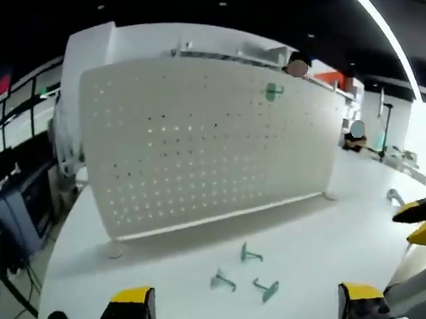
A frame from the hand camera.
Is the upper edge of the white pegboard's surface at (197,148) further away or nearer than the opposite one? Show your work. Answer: Normal (right, down, forward): (0.33, 0.27, -0.90)
Result: Nearer.
